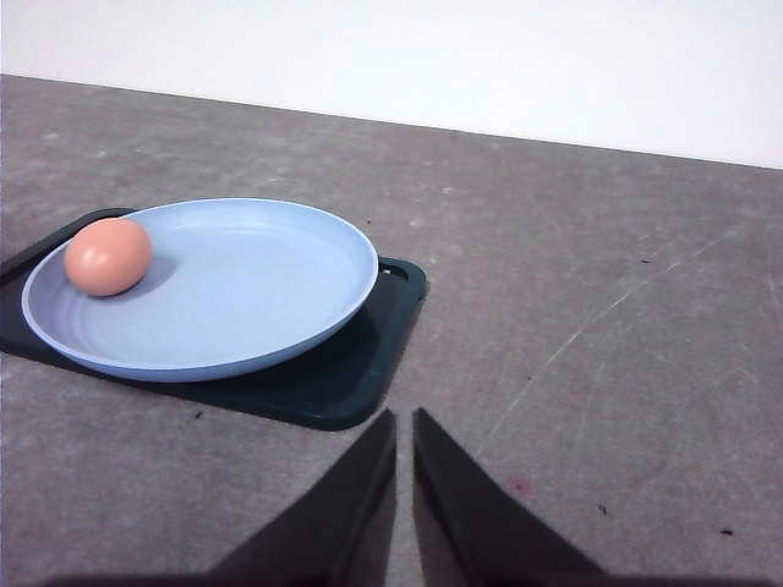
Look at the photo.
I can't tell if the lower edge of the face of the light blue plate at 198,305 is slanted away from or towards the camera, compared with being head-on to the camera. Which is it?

Towards the camera.

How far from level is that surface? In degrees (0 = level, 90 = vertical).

2 deg.

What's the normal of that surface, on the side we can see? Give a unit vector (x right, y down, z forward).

[0.05, -0.81, -0.58]

